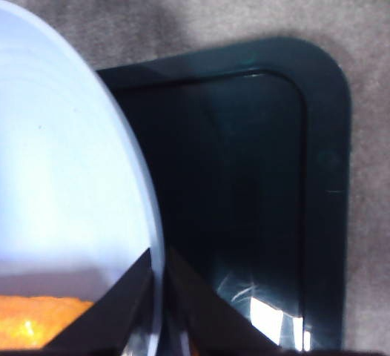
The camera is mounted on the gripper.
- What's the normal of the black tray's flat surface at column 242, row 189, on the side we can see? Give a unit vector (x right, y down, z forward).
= [-0.44, 0.06, -0.90]
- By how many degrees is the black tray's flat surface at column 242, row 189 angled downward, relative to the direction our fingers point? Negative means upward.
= -17
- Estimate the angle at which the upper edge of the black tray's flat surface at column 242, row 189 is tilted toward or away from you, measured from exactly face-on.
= Toward by 5°.
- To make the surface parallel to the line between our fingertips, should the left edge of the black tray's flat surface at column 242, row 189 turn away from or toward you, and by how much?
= Turn it toward me by 33°.
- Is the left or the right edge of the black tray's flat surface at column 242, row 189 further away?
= Left.
